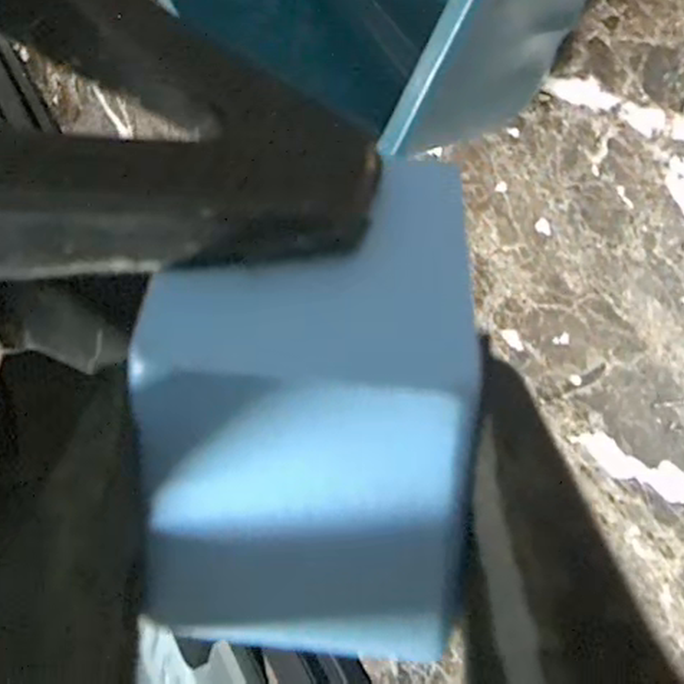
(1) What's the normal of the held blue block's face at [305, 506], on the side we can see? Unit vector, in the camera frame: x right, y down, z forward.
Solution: [-0.01, 0.61, -0.79]
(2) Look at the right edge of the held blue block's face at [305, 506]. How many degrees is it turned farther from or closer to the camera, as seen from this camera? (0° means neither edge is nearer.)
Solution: 3 degrees closer to the camera
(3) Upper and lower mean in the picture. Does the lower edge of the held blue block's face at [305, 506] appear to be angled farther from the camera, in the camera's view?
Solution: yes
